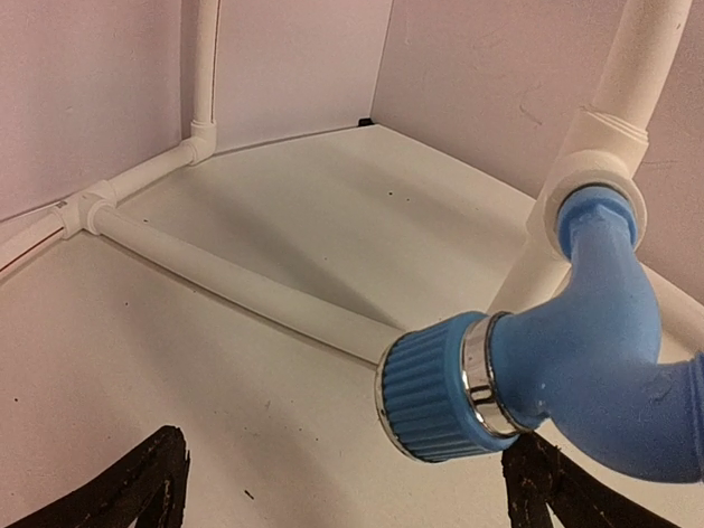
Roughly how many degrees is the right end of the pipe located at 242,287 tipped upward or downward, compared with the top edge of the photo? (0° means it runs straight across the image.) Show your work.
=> Ends: right 395,352; left 92,212
Result: 25 degrees downward
